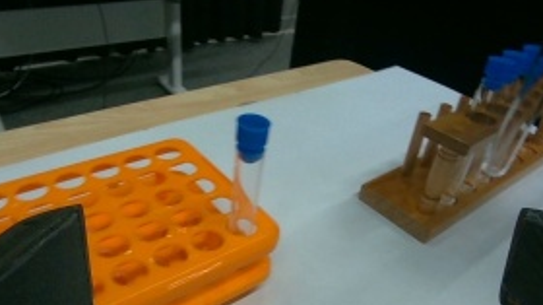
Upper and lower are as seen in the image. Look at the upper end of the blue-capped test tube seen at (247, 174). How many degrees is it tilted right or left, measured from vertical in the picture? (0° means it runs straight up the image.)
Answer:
Right by 7°
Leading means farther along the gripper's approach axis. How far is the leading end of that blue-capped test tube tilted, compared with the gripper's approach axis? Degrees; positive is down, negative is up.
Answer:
66
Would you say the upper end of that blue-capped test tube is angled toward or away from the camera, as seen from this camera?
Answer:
Toward
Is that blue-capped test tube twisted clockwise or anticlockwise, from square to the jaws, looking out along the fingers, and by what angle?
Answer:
Clockwise by 7°
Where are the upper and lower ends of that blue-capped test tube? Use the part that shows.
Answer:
(254, 114) and (240, 233)
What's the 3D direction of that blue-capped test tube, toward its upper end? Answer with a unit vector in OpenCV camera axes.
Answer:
(0.13, -0.82, -0.56)
